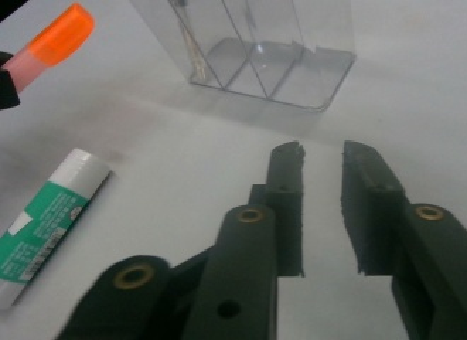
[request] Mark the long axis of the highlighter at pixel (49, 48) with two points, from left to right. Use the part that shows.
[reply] (6, 85) and (89, 13)
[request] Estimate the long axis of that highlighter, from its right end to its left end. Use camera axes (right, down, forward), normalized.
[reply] [-0.76, 0.61, 0.23]
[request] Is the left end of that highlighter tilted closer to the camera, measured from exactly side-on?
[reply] No.
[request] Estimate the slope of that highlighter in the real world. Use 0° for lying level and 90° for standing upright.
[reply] 11°.
